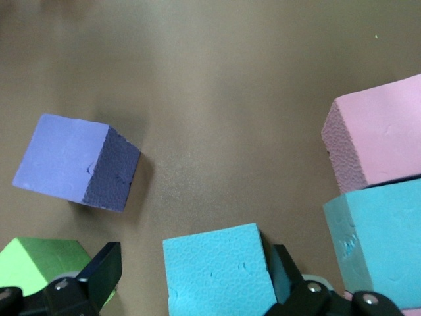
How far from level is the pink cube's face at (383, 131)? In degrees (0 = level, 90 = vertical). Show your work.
Normal (right, down, forward): x=-0.24, y=-0.29, z=-0.93
Up: x=-0.16, y=-0.31, z=-0.94
Result: 5°
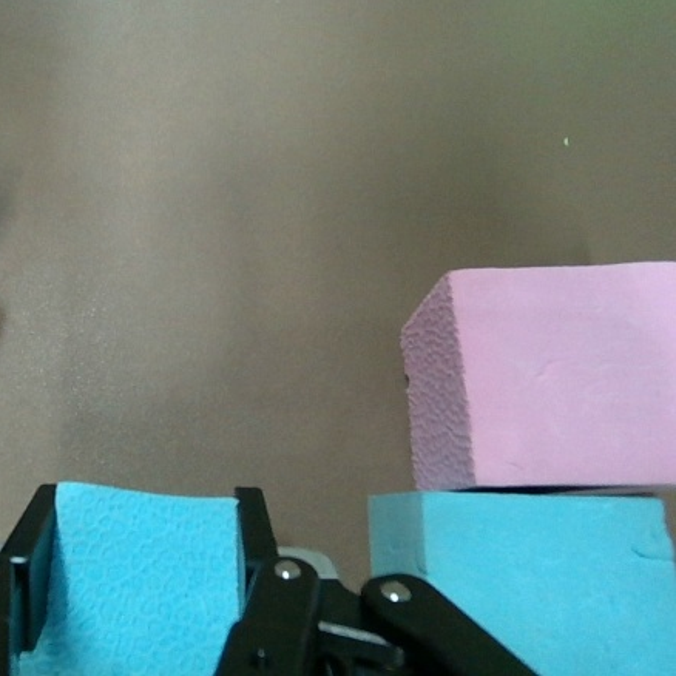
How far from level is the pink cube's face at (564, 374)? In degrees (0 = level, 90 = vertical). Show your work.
Normal (right, down, forward): x=0.13, y=-0.27, z=-0.95
Up: x=0.22, y=-0.27, z=-0.94
Result: 5°
